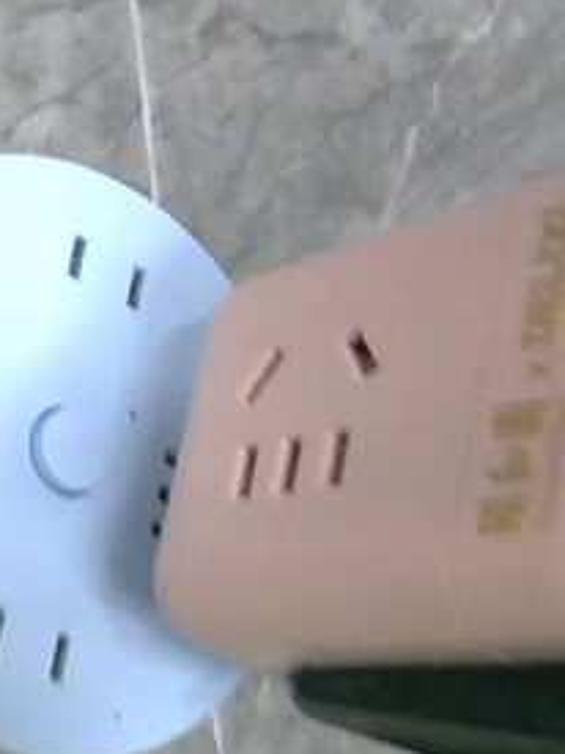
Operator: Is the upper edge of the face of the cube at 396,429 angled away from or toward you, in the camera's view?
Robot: Away.
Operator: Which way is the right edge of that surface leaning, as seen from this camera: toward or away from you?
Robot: Toward.
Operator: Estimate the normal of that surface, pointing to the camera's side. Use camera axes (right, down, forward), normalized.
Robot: x=-0.59, y=-0.42, z=-0.69
